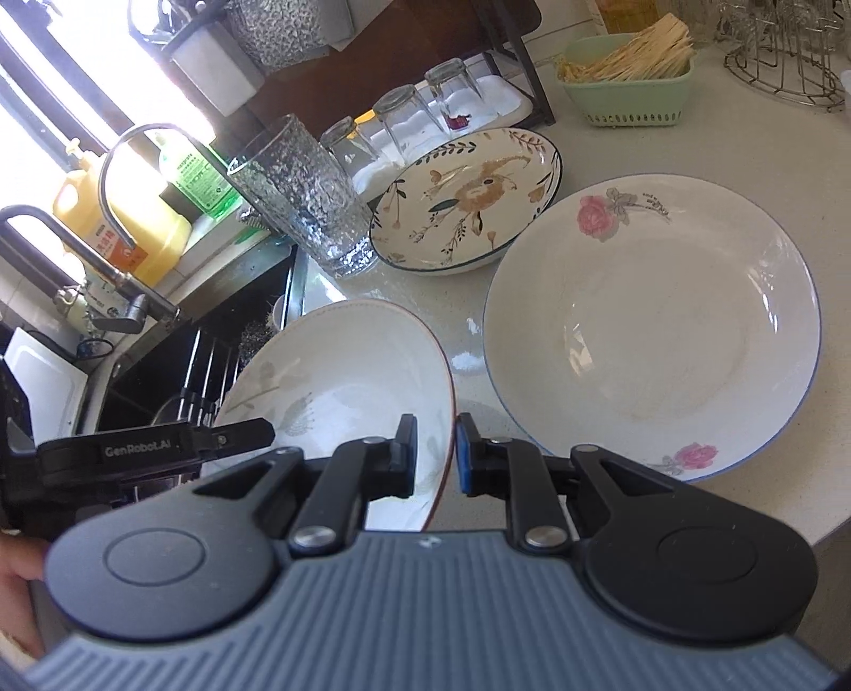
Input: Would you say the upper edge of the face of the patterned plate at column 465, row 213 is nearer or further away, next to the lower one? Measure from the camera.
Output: further away
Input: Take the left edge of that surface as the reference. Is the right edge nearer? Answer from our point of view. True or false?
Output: true
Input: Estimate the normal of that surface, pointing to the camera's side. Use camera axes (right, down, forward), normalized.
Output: [-0.49, -0.44, -0.76]
